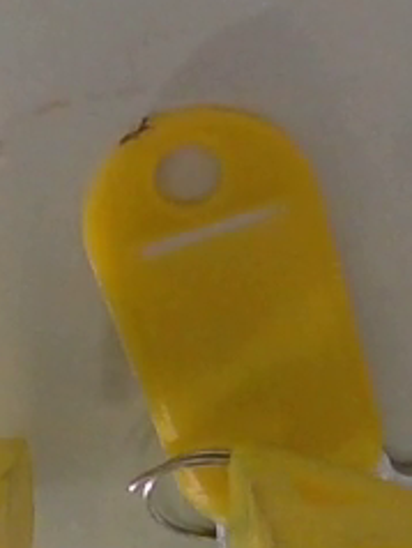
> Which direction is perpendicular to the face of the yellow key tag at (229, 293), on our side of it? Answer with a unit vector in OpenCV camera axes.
[0.13, 0.47, -0.87]
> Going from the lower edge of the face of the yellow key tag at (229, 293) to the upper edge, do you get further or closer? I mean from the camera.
closer
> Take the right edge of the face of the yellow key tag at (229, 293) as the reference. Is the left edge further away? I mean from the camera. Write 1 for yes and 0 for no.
0
